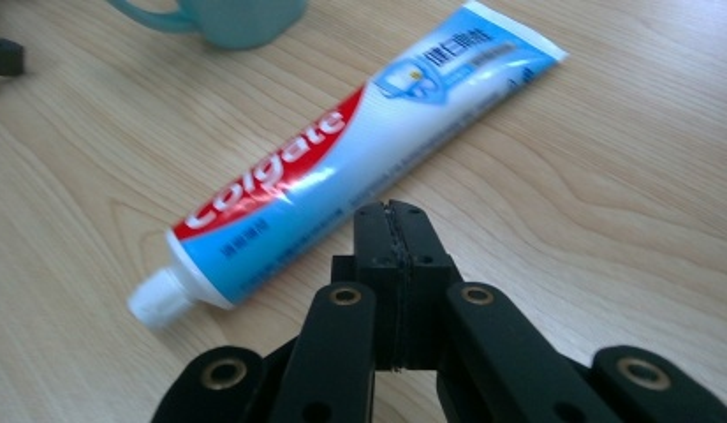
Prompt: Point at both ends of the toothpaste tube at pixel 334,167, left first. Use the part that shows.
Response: 139,319 and 538,11

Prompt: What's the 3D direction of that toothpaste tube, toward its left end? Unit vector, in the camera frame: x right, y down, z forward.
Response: (-0.73, 0.61, -0.32)

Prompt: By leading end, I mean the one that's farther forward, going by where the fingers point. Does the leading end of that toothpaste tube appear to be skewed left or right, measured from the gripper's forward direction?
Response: right

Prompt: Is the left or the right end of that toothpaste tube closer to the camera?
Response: left

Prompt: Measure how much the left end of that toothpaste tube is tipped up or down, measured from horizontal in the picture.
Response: 38 degrees down

